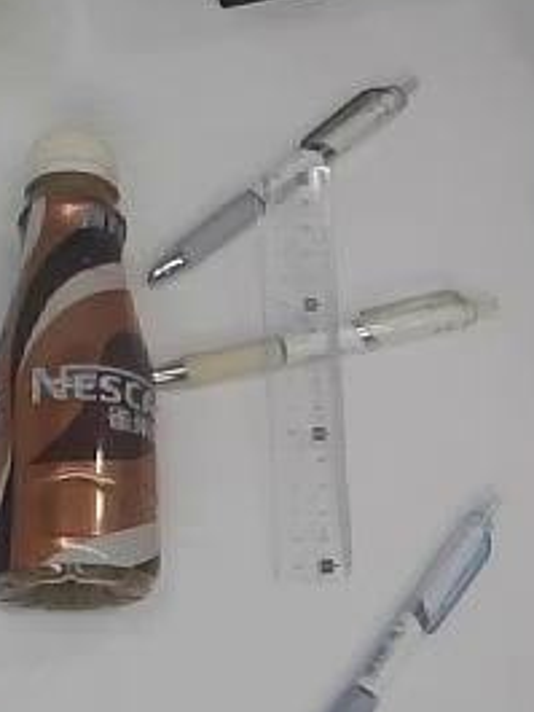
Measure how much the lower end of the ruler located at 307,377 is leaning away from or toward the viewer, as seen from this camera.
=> toward the viewer by 18 degrees
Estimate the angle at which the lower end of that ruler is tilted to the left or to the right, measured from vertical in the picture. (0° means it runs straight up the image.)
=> to the right by 3 degrees
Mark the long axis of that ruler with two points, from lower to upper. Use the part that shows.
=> 318,582 and 297,166
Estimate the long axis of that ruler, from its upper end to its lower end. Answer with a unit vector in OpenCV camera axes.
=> [0.04, 0.95, -0.32]
